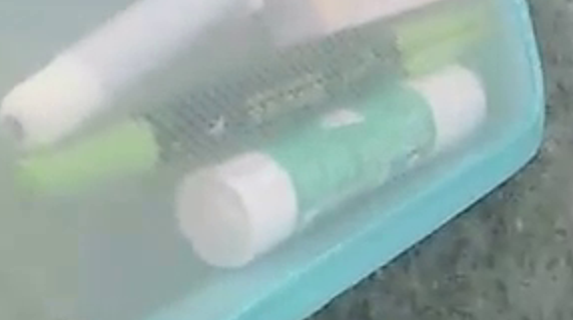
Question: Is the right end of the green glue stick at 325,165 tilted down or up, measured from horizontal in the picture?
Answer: up

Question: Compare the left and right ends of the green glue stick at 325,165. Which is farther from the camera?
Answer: the right end

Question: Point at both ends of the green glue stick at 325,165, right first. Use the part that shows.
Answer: 481,81 and 186,240

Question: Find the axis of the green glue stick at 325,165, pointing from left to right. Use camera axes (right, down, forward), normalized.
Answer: [0.74, -0.39, 0.55]

